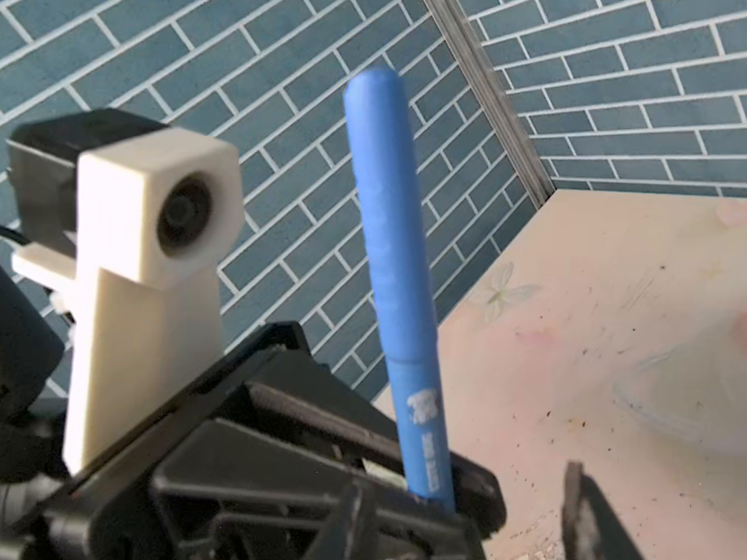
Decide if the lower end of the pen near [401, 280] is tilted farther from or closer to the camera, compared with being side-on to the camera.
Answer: farther from the camera
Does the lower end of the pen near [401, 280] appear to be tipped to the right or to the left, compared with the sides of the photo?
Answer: to the right
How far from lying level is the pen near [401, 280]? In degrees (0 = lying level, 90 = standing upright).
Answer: 66 deg
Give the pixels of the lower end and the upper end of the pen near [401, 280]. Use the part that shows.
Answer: [436, 515] and [369, 69]
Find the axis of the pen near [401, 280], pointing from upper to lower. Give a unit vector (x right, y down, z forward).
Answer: x=0.17, y=0.87, z=0.47
